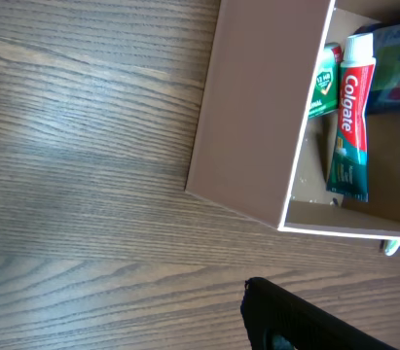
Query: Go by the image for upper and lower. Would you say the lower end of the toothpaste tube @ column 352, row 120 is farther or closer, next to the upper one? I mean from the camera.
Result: Farther
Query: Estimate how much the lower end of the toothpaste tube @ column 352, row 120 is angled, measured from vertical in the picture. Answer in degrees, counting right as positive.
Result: -5
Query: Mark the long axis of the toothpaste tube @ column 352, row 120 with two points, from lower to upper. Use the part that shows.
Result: column 346, row 200 and column 360, row 34
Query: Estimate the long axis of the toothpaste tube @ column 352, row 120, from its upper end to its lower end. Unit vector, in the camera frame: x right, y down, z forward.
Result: (0.12, 0.88, 0.46)
